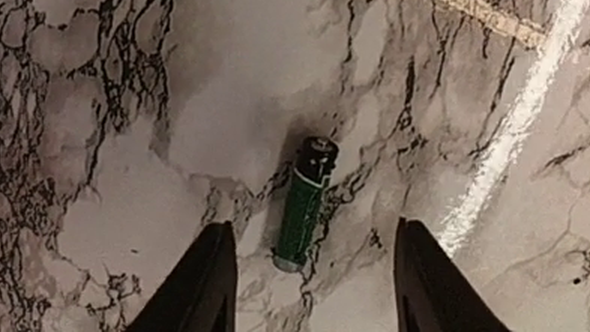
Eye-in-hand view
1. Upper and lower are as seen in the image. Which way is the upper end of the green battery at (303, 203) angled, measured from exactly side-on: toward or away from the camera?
toward
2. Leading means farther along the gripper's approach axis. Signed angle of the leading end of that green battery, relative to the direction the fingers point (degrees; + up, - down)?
70
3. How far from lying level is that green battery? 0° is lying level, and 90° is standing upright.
0°
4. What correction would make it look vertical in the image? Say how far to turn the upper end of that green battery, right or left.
turn it 13° left
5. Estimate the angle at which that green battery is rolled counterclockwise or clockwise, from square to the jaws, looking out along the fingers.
13° clockwise
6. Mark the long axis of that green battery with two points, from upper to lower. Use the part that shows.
(318, 135) and (287, 271)
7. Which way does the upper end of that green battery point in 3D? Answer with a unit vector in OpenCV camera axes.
x=0.18, y=-0.89, z=-0.42
